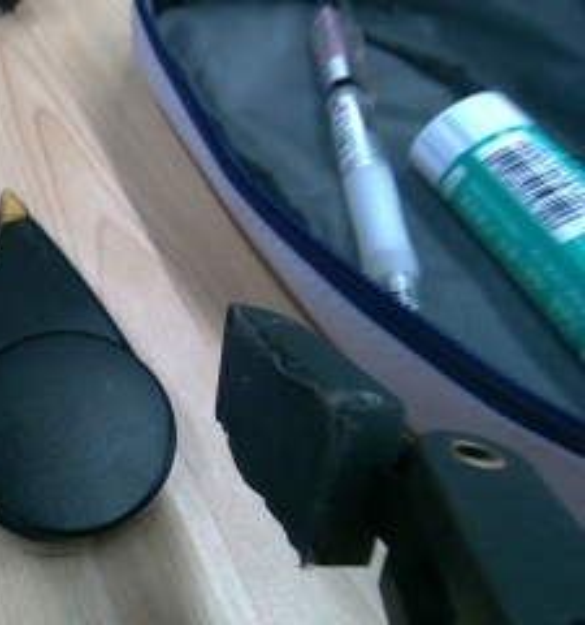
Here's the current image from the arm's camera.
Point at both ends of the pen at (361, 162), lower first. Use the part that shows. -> (398, 311) and (322, 6)
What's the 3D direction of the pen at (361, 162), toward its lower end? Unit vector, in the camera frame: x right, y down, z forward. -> (0.07, 0.79, -0.61)
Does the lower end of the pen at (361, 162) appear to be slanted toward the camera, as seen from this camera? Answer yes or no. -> yes
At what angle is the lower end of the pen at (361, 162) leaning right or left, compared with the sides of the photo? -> 14 degrees right
